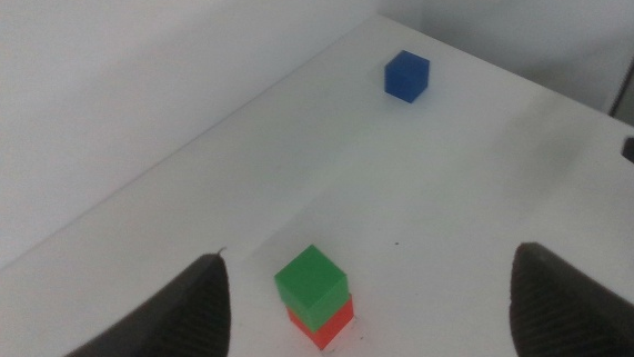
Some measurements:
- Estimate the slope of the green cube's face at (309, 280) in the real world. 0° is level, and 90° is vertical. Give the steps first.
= Normal (right, down, forward): x=-0.11, y=-0.65, z=-0.75
Up: x=-0.12, y=-0.64, z=-0.76
Result: 1°
